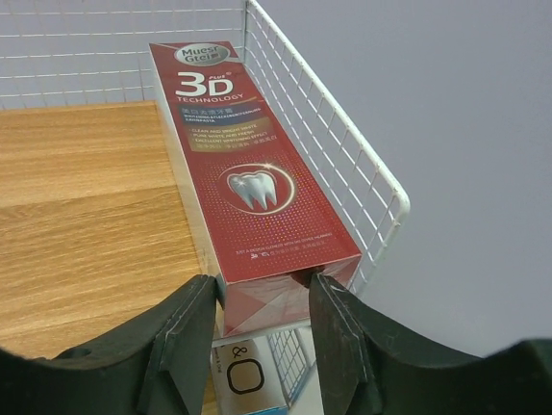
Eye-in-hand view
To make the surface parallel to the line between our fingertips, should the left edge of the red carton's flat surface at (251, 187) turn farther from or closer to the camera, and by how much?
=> turn it 5° farther from the camera
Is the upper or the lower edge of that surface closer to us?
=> lower
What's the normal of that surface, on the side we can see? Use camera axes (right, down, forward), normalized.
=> (0.12, -0.72, -0.68)
